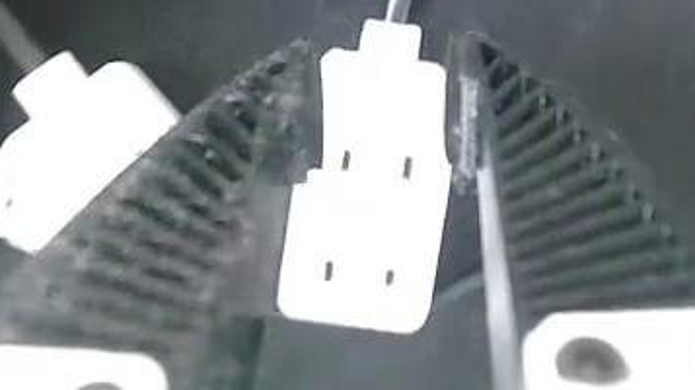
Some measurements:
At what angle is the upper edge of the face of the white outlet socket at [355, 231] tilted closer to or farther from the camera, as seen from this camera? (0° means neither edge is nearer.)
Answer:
closer to the camera by 20°
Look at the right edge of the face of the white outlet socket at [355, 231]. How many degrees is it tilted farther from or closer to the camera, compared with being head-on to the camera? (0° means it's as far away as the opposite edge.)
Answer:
farther from the camera by 8°
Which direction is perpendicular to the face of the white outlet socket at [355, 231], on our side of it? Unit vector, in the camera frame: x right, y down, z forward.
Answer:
(0.11, 0.31, -0.94)
